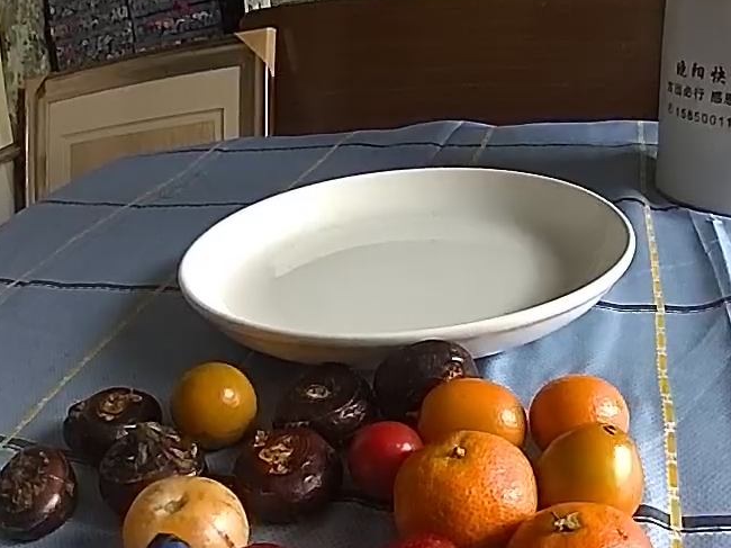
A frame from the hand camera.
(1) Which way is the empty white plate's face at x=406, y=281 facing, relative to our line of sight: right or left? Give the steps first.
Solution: Normal (right, down, forward): x=-0.12, y=-0.90, z=-0.42
Result: left
